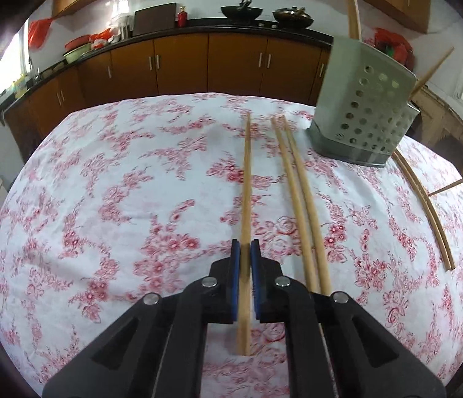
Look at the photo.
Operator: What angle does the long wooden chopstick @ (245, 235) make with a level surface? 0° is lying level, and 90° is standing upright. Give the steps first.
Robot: Ends: upper (247, 113); lower (243, 355)
Axis, lower to upper (right, down, forward): (0.06, -0.79, 0.61)
Up: (0.04, -0.60, -0.80)
Result: 1°.
